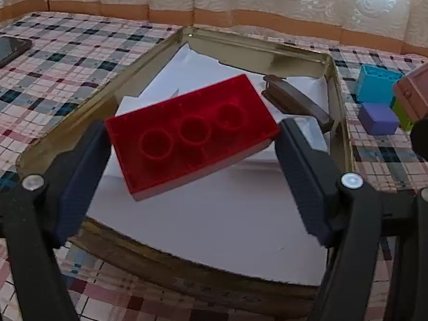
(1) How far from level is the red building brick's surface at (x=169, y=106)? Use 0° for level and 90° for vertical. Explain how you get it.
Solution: Normal (right, down, forward): [0.19, -0.20, -0.96]
Up: [0.11, -0.70, -0.71]
Result: 33°
